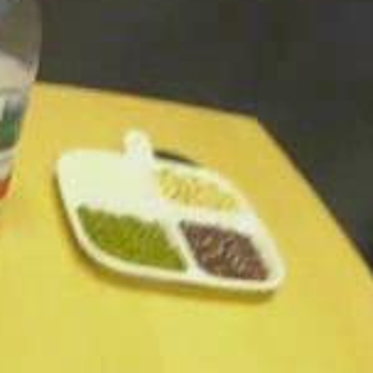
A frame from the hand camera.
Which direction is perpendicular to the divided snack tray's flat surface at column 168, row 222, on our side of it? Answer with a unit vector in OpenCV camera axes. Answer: (0.31, -0.81, -0.50)
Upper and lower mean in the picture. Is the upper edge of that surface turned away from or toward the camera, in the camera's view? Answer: away
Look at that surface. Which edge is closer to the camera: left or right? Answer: left
